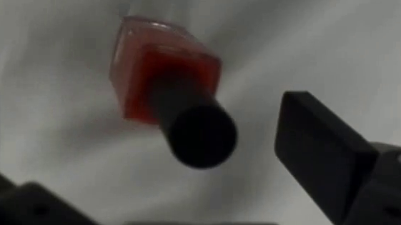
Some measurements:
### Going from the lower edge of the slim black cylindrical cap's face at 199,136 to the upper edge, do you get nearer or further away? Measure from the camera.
nearer

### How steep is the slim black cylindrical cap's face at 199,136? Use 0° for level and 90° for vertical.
10°

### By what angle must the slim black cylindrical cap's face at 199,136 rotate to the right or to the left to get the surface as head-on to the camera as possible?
turn it 5° left

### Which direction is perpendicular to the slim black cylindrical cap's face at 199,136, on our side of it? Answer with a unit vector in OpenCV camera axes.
(0.08, 0.40, -0.91)

